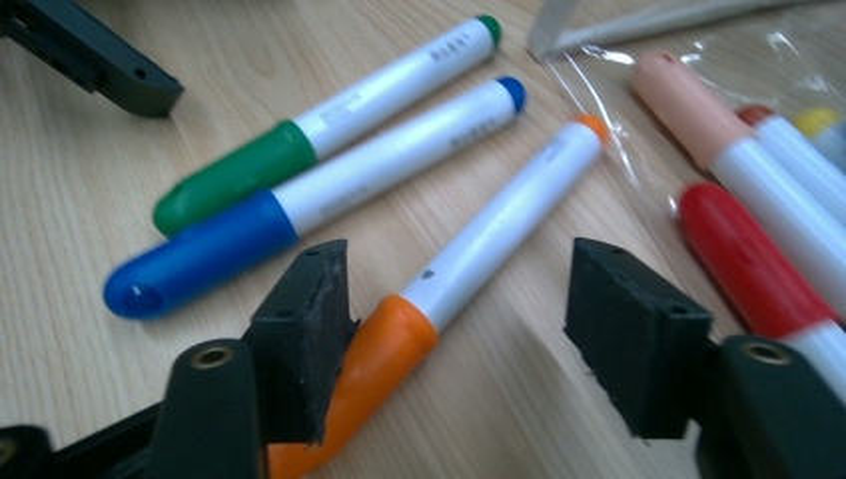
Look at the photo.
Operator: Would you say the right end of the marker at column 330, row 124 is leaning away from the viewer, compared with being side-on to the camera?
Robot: Yes
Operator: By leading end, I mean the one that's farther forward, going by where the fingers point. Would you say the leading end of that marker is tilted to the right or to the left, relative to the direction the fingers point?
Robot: Right
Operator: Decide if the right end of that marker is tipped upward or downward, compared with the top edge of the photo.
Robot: Up
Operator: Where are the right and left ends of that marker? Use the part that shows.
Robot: column 500, row 28 and column 155, row 224
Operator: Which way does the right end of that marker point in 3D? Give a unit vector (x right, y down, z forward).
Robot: x=0.73, y=-0.56, z=0.38
